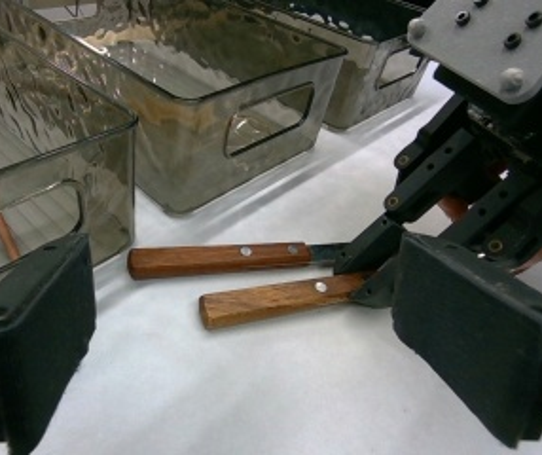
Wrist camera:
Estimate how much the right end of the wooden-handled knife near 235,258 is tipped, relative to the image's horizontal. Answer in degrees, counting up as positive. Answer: 3
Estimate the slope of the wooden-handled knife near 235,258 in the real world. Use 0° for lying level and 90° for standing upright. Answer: 1 degree
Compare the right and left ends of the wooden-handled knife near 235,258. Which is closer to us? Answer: Left
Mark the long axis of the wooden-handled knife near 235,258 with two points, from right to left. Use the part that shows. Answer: 346,251 and 127,265
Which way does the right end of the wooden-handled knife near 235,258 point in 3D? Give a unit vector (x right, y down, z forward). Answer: x=0.93, y=-0.04, z=0.37
